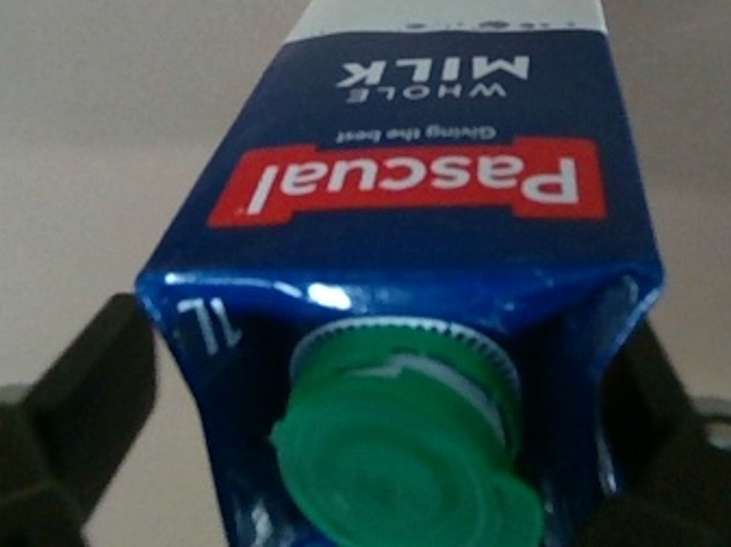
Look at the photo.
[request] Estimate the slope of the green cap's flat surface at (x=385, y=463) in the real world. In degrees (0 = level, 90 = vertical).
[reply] 7 degrees
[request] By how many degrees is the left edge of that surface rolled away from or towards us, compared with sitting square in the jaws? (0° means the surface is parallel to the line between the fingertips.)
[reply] 12 degrees away
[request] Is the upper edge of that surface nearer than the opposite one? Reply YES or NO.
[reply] YES
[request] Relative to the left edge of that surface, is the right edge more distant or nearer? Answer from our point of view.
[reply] nearer
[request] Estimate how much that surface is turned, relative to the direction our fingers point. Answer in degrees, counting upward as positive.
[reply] -13
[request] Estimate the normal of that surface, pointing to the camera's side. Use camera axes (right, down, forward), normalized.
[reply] x=-0.26, y=0.54, z=-0.80
